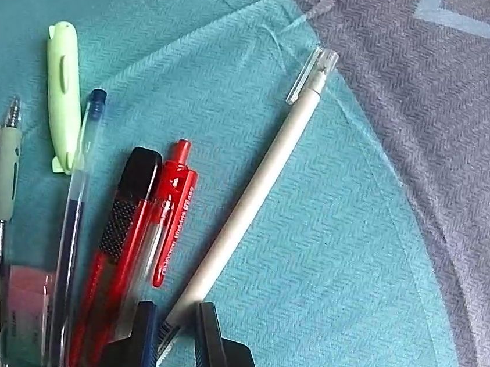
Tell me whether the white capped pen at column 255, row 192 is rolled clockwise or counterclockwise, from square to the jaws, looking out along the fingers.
clockwise
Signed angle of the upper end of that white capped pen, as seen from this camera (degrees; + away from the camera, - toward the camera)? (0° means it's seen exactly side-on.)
8
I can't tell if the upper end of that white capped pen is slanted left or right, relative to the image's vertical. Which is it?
right
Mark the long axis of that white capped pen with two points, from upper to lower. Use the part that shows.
column 331, row 50 and column 171, row 331
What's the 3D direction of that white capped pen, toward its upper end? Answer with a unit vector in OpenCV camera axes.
x=0.50, y=-0.86, z=0.12
